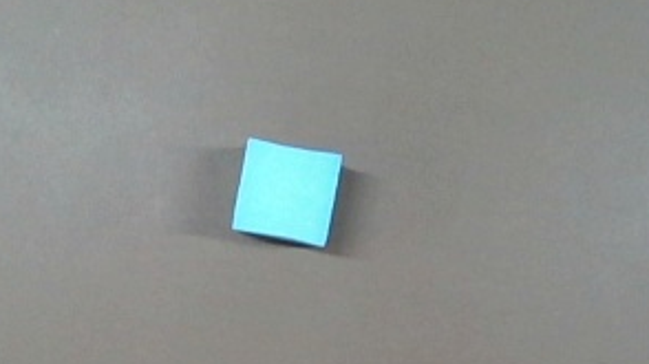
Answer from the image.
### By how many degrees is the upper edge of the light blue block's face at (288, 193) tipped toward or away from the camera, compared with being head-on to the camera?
4 deg away from the camera

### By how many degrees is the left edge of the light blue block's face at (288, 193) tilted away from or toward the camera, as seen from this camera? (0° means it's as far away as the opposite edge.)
2 deg toward the camera

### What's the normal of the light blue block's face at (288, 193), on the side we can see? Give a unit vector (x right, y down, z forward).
(0.08, -0.09, -0.99)

